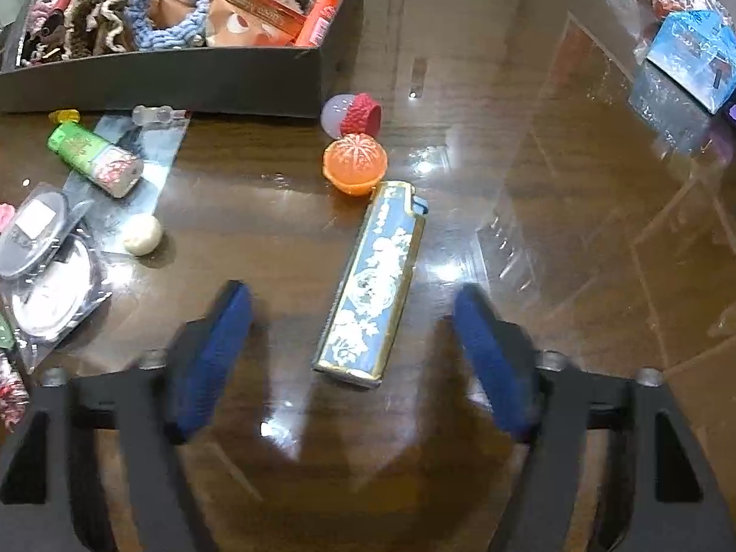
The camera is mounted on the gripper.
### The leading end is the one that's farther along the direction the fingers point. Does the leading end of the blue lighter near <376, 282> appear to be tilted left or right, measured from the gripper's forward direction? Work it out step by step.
Ends: upper <405, 181>; lower <344, 381>
Axis, lower to upper (right, down, forward): x=0.27, y=-0.87, z=0.40
Fingers: x=-0.05, y=-0.48, z=0.88
Result: Right.

